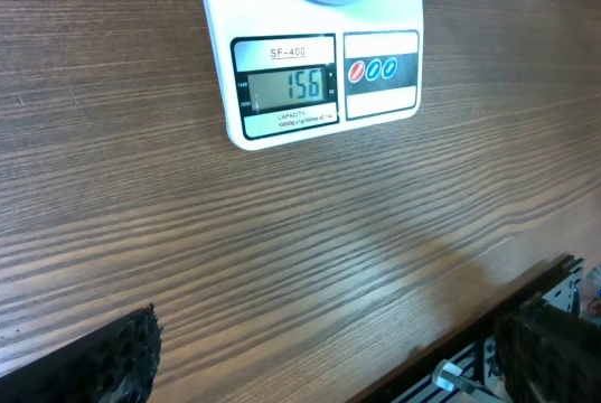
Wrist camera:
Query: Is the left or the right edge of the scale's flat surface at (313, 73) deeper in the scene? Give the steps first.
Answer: Normal (right, down, forward): [0.50, 0.30, -0.81]
Result: right
